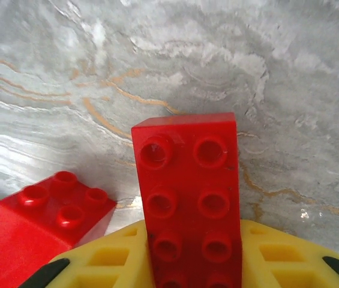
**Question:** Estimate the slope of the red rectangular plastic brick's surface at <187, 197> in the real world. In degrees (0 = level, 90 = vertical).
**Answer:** 5°

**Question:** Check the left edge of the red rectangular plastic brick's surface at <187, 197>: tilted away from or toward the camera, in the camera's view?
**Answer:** Away from the camera

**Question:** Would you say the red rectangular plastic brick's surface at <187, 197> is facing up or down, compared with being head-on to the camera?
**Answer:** Down

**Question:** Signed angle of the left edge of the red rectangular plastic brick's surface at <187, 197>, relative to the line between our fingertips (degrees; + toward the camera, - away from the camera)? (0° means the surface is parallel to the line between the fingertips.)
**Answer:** -6

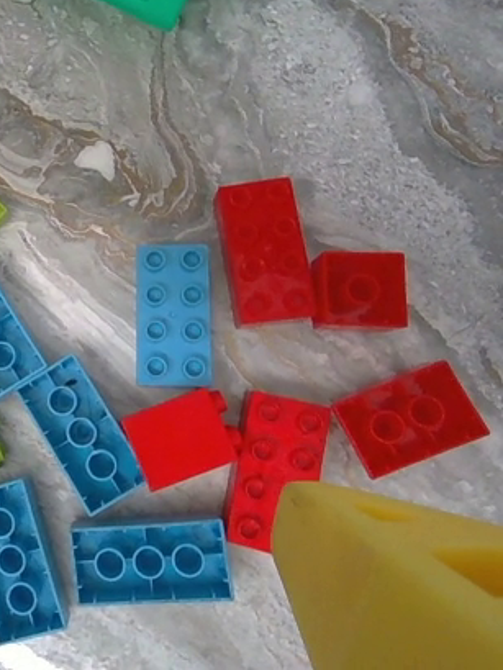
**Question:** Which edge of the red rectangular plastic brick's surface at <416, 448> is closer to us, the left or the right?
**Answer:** The left edge

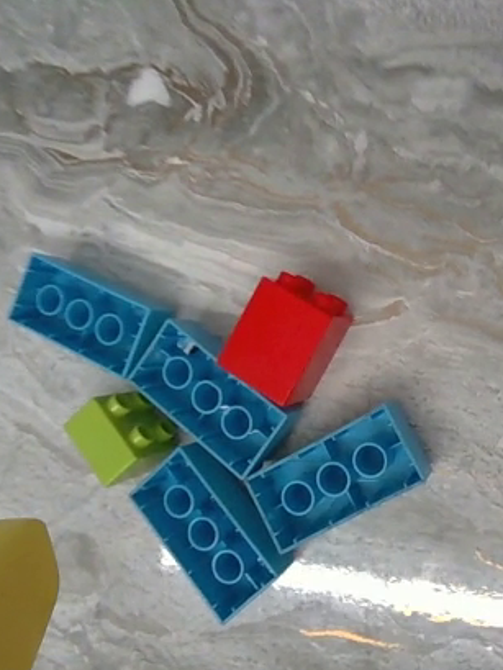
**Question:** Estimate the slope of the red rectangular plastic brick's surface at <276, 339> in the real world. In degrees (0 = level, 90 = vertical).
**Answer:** 0°

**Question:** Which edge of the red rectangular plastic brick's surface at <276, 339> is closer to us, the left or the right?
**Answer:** The right edge

